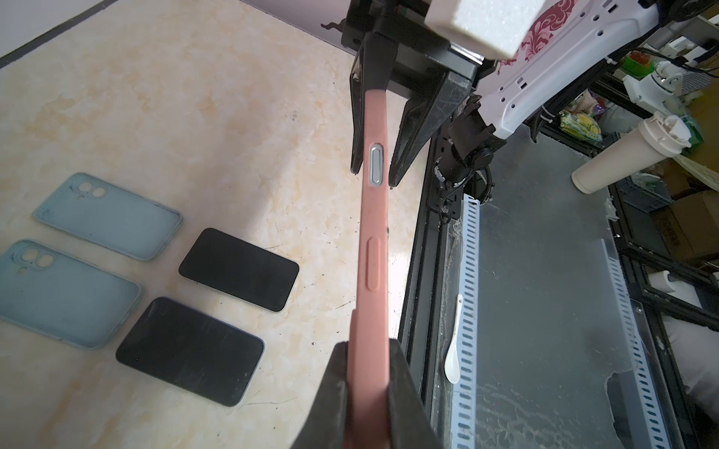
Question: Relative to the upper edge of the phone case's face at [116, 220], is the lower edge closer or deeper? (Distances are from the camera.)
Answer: closer

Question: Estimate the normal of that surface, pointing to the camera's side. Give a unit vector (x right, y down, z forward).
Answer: (0.25, -0.41, -0.88)

